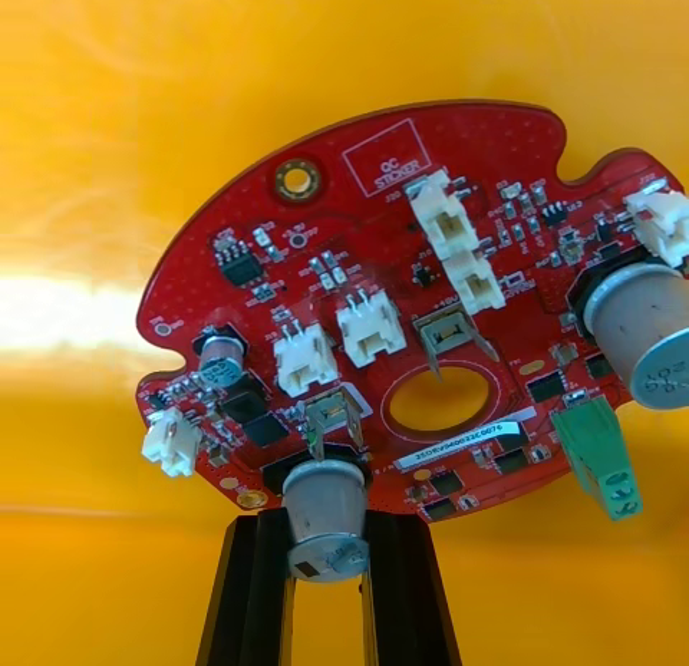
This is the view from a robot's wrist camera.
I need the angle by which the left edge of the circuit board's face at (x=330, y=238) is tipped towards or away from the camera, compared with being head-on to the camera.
4° towards the camera
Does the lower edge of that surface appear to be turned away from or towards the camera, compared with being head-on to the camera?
away from the camera
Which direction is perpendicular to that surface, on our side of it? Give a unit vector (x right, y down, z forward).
[0.08, 0.62, -0.78]
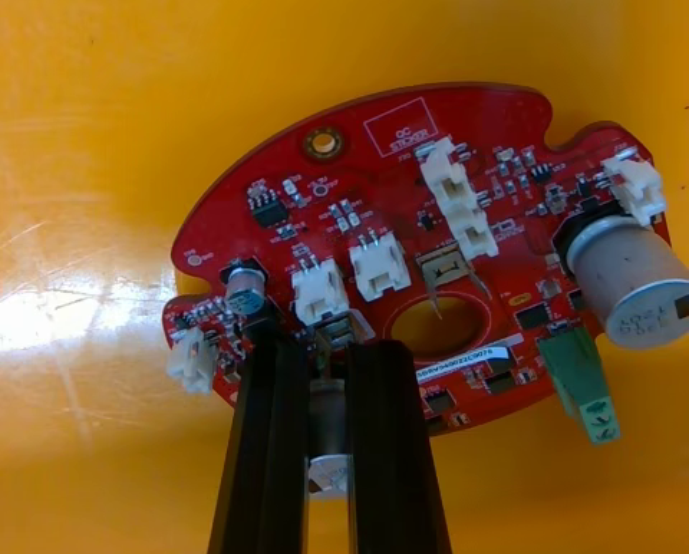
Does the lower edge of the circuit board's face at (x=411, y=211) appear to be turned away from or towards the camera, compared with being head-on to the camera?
away from the camera
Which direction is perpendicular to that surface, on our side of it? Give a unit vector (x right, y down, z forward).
[0.05, 0.65, -0.76]
